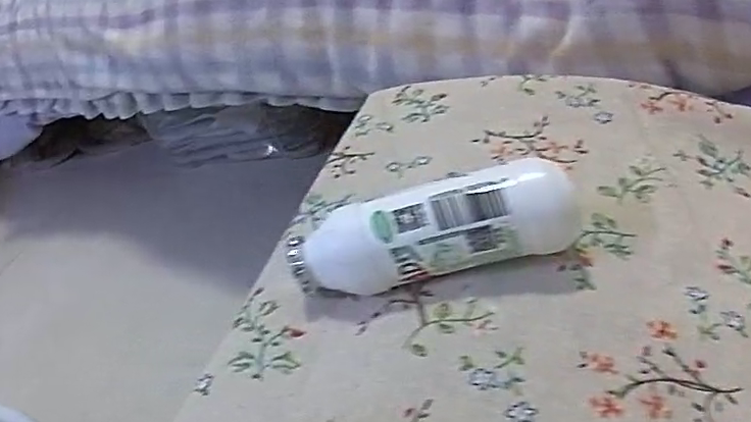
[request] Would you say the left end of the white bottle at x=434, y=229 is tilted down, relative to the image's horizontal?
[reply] Yes.
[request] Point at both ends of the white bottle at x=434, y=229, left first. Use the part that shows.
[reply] x=293, y=272 and x=576, y=197
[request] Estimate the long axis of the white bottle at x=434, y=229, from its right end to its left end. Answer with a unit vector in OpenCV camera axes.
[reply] [-0.94, 0.33, 0.13]
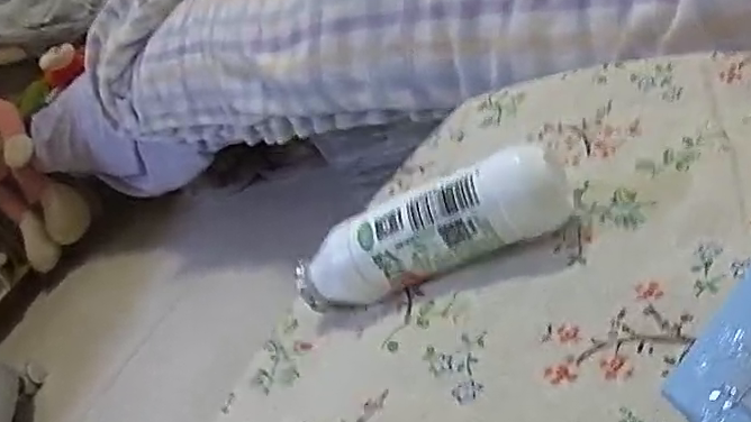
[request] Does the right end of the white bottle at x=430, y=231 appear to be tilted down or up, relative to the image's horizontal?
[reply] Up.
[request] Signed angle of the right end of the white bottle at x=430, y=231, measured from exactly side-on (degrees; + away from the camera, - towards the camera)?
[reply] -22
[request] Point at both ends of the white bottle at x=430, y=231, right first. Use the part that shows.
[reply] x=567, y=179 and x=299, y=293
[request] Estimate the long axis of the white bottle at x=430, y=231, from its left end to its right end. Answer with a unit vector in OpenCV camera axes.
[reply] [0.82, -0.40, -0.42]
